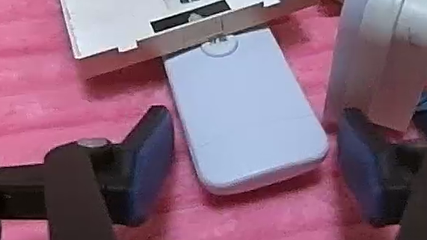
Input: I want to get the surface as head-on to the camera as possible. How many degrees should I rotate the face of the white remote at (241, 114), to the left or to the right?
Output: Turn it 3 deg to the right
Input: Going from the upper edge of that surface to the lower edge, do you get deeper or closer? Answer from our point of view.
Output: Closer
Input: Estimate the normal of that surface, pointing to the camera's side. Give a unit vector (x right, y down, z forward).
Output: (-0.08, -0.57, -0.82)
